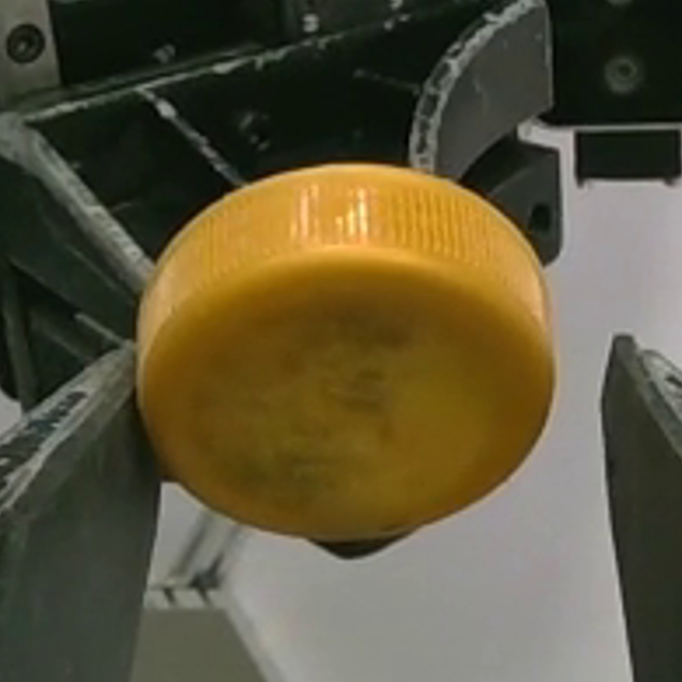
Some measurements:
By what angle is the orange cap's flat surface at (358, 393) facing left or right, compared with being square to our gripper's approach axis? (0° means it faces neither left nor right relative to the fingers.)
3 degrees right

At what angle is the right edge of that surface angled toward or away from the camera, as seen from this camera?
2 degrees away from the camera

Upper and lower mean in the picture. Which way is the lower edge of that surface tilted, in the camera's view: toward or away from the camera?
away from the camera

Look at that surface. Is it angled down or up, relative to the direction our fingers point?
up

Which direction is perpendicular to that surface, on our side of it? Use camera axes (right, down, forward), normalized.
x=0.01, y=0.60, z=-0.80

